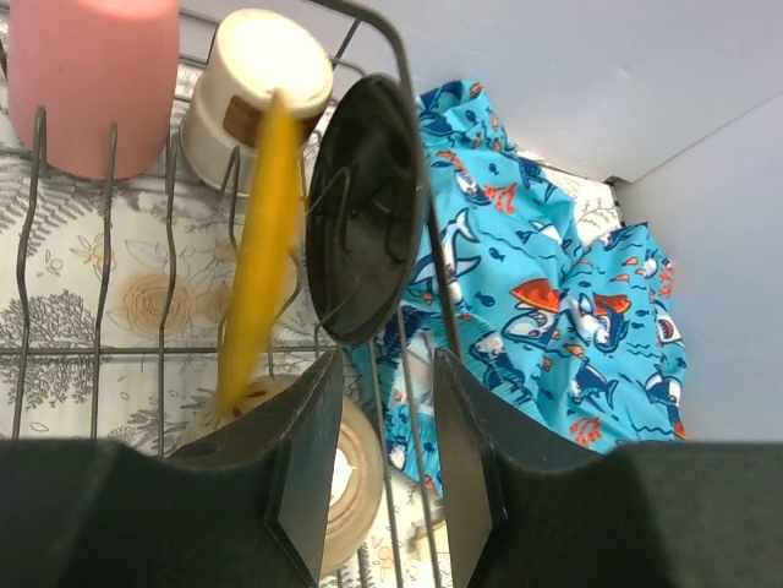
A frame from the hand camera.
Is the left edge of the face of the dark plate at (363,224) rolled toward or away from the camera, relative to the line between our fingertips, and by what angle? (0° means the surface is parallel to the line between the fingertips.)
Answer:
away by 58°
